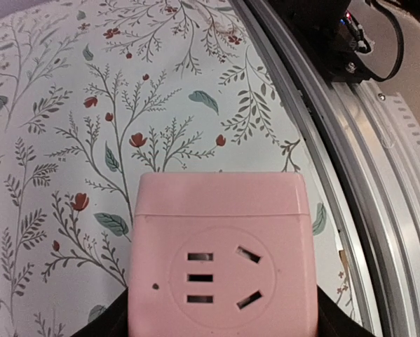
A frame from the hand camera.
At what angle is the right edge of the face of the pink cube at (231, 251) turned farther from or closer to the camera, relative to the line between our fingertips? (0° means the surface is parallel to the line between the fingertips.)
0°
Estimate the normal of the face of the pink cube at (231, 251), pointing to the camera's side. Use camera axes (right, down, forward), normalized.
[-0.04, -0.45, -0.89]
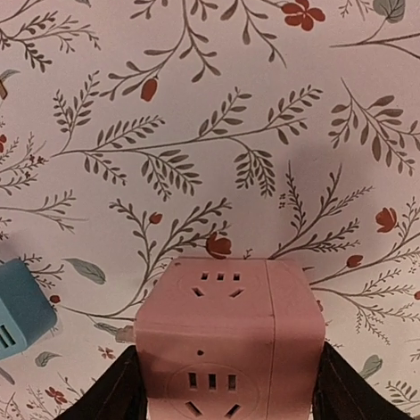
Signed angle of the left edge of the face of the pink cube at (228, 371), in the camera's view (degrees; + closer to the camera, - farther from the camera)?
-2
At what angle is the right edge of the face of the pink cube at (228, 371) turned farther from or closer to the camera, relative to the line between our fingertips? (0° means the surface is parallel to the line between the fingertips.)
closer to the camera by 2°
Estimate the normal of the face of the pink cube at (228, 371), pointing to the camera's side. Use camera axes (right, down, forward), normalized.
[-0.08, 0.07, -0.99]
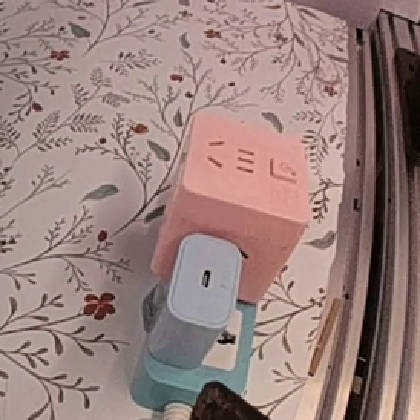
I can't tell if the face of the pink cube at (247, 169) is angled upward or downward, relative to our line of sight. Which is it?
upward
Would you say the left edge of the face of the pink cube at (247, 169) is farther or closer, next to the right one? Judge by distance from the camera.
closer
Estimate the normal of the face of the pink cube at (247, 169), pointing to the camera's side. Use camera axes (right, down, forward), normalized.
[0.27, -0.67, -0.69]
